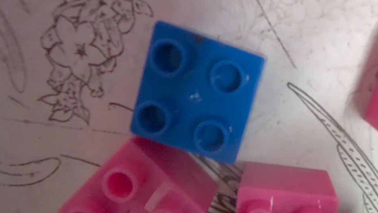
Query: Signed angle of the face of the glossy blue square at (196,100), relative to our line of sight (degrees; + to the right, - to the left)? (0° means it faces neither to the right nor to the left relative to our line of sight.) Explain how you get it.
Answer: Normal (right, down, forward): [-0.28, 0.16, -0.95]
Result: -15
